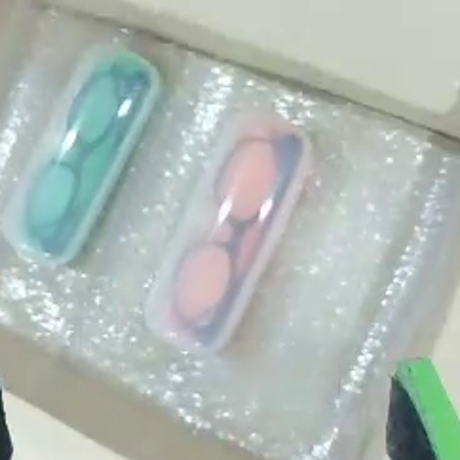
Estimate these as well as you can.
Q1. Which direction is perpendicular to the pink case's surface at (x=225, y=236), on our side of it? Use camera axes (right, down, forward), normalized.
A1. [-0.25, -0.02, -0.97]

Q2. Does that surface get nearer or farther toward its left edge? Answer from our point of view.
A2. Farther

